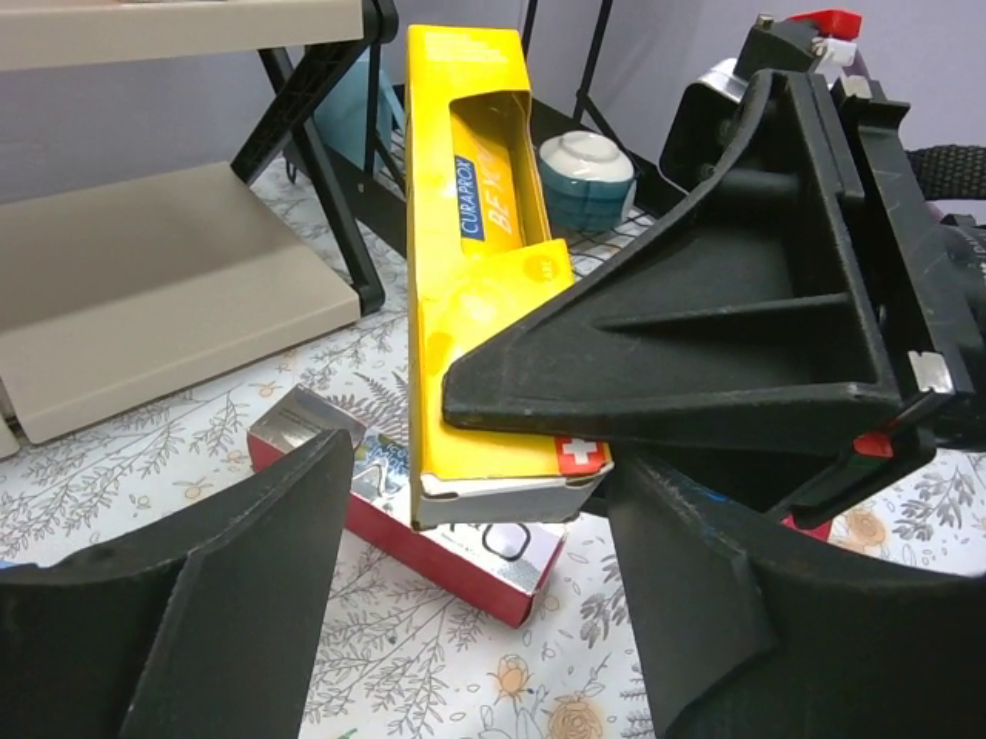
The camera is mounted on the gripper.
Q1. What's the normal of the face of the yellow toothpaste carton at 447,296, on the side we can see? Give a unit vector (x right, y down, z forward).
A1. x=0.08, y=-0.53, z=-0.85

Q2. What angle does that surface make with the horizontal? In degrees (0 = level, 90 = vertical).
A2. 14 deg

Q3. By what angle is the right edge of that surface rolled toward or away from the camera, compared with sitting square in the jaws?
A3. 4 deg away from the camera

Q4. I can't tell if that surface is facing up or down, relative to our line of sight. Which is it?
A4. up

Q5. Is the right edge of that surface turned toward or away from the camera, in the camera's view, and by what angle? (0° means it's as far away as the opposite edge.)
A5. 1 deg away from the camera

